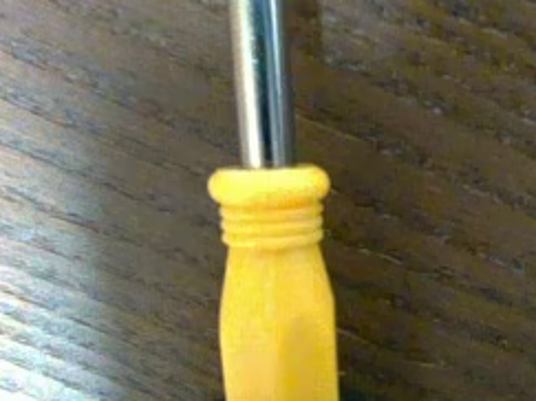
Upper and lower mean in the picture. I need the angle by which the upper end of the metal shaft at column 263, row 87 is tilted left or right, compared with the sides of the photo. left by 6°
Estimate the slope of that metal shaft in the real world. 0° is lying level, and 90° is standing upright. 5°
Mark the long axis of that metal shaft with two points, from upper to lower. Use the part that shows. column 254, row 0 and column 270, row 166
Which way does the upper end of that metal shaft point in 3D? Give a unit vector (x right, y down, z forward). [-0.08, -1.00, -0.05]
